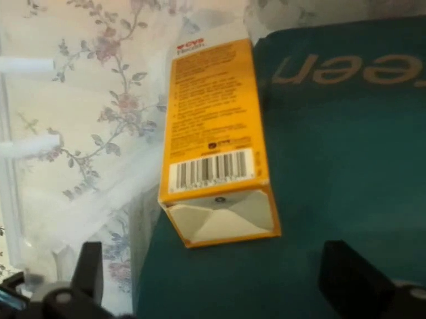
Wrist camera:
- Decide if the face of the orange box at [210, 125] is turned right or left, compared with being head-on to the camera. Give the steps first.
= Normal (right, down, forward): (-0.25, -0.66, -0.70)
Result: left
